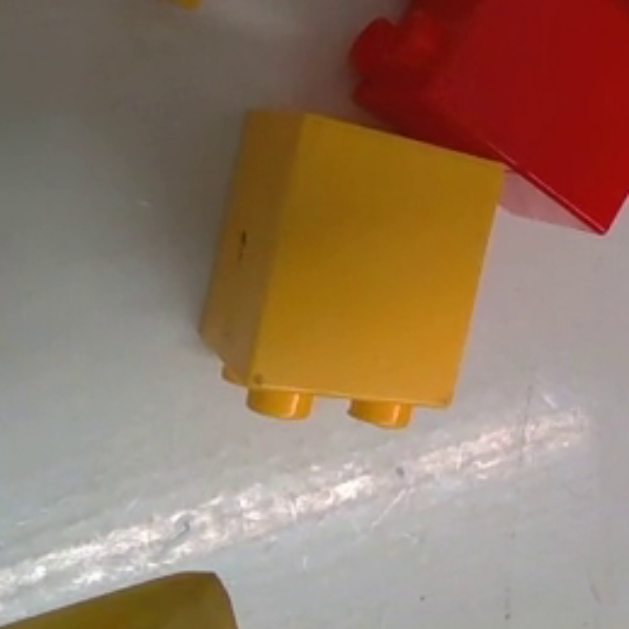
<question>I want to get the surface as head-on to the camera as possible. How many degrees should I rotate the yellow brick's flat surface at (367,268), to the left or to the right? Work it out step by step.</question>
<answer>Normal (right, down, forward): [0.28, 0.21, -0.94]
Result: Turn it 20 degrees left.</answer>
